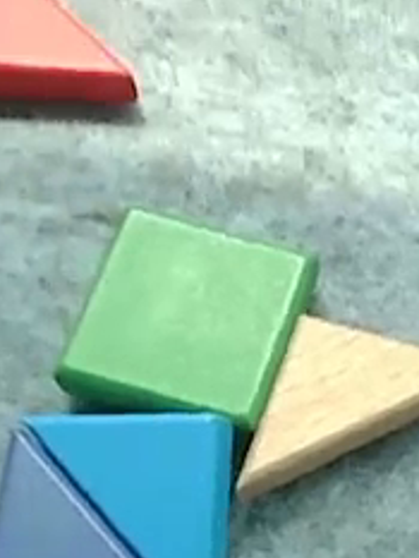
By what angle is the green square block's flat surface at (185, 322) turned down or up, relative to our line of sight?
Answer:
28° up
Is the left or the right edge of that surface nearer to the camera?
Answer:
the right edge
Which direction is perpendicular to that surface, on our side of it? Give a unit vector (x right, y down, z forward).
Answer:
x=-0.17, y=-0.50, z=-0.85
